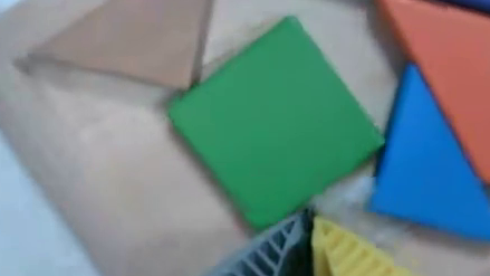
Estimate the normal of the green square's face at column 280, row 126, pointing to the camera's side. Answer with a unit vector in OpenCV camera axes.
(-0.19, 0.10, -0.98)
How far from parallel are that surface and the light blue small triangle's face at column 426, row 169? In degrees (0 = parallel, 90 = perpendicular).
4 degrees
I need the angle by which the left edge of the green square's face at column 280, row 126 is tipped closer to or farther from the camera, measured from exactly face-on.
farther from the camera by 7 degrees
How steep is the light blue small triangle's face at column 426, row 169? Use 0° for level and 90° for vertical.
3 degrees
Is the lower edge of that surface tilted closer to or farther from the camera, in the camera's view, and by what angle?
farther from the camera by 10 degrees
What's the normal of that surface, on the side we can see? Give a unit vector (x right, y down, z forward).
(-0.12, 0.11, -0.99)
